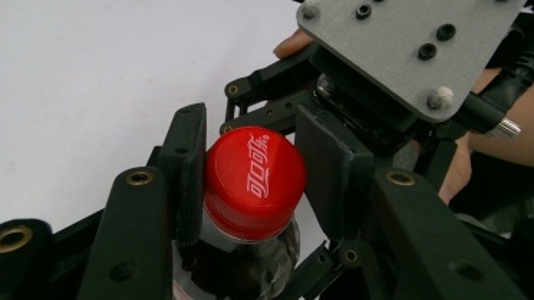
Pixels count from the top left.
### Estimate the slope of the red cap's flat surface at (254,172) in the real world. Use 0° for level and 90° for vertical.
3 deg

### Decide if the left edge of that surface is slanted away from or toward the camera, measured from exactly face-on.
Toward

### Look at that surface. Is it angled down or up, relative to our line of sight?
Up

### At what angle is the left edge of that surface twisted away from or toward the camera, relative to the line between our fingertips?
9 deg toward

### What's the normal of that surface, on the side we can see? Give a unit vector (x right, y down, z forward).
x=0.25, y=-0.45, z=-0.86

